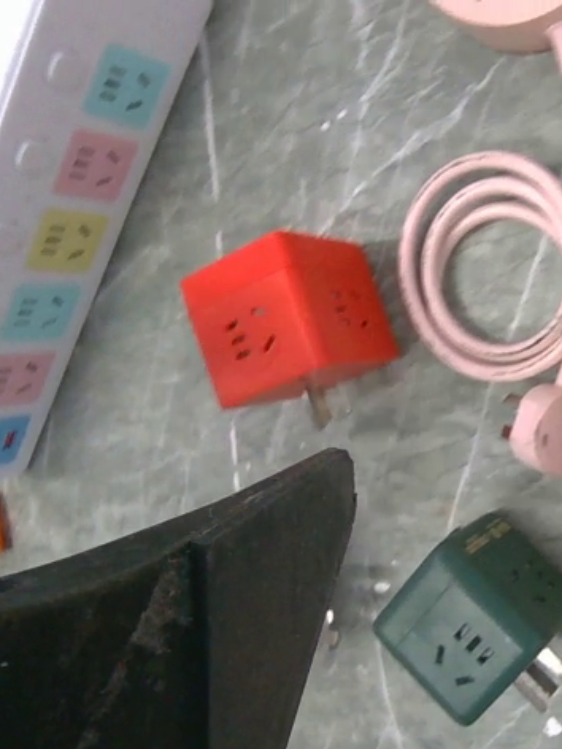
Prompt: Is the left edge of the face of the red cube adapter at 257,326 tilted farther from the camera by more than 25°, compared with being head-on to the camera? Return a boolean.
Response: True

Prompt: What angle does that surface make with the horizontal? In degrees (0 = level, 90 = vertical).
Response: 0°

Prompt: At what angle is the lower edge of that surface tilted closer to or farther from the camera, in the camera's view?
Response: 1° farther from the camera

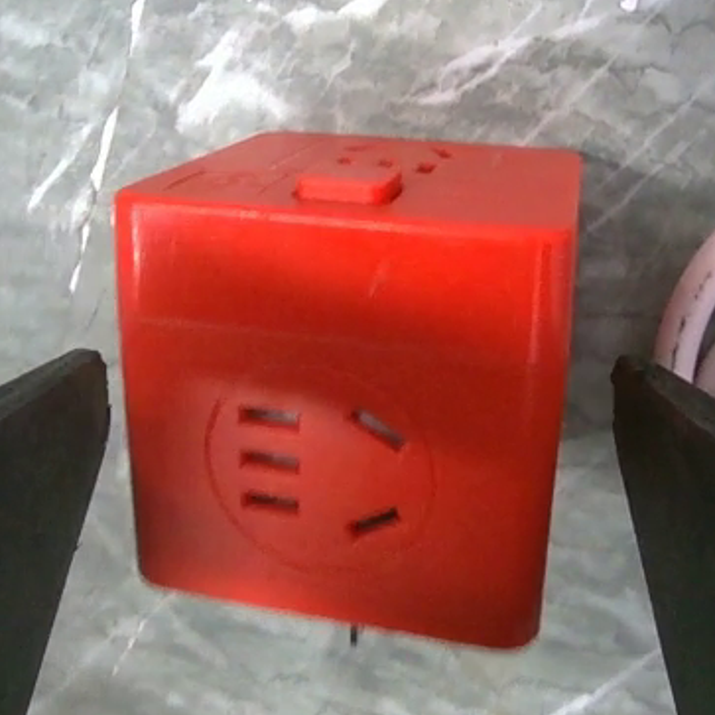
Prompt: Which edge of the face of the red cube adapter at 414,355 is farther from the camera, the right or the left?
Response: The left edge

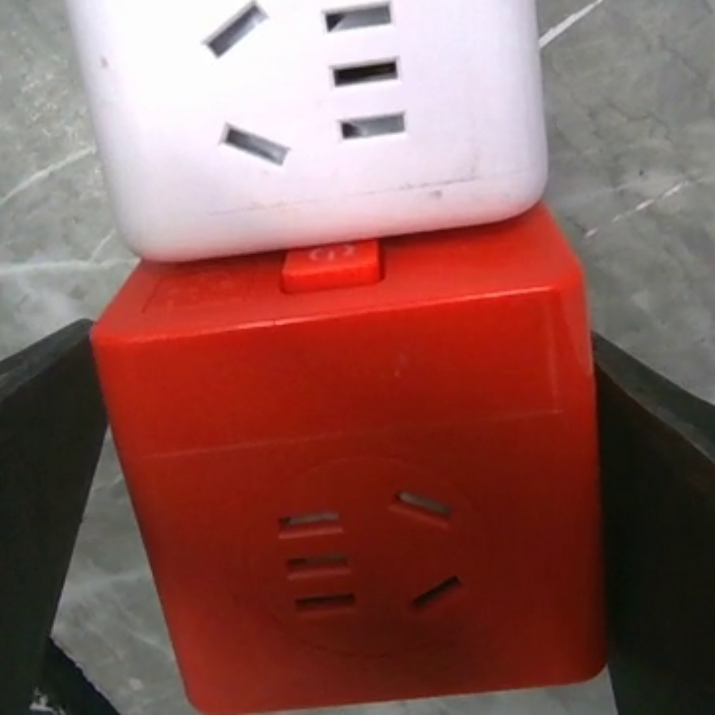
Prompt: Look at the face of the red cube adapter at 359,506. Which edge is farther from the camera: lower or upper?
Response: The lower edge

